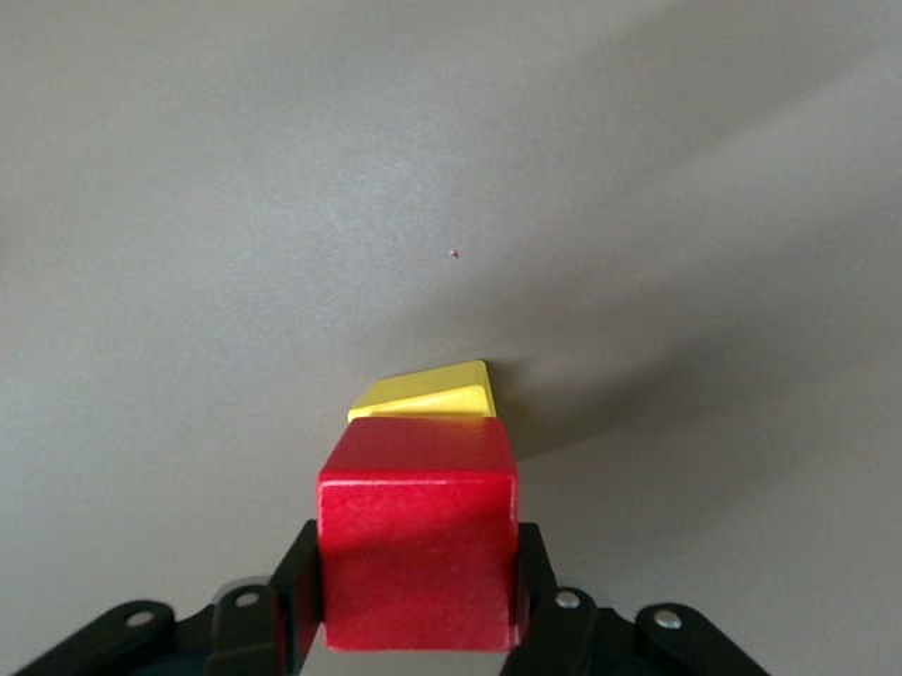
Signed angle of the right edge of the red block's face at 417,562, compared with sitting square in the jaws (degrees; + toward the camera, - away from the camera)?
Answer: 1
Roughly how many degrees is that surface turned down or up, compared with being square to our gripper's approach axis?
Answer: 1° down
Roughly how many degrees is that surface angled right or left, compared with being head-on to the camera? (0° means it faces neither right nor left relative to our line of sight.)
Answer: 5° left
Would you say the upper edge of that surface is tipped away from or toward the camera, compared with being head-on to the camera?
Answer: toward
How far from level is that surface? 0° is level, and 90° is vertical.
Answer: 3°
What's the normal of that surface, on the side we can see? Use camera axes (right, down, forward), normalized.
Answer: (-0.02, 0.10, -0.99)
